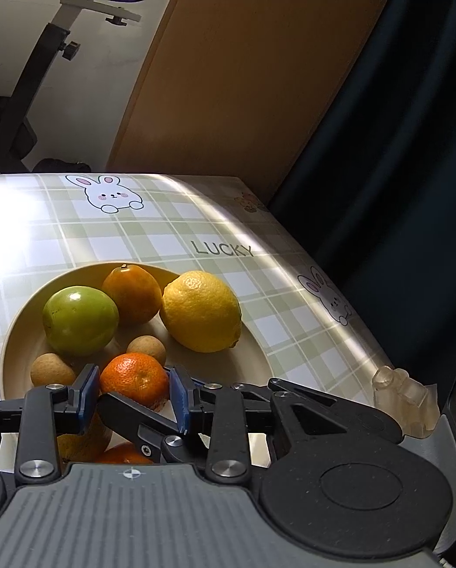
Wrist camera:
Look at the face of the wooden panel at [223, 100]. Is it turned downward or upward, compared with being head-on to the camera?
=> downward
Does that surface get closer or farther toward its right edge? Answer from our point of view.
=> farther
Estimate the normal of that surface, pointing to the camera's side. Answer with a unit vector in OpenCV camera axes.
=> [0.13, 0.73, -0.68]
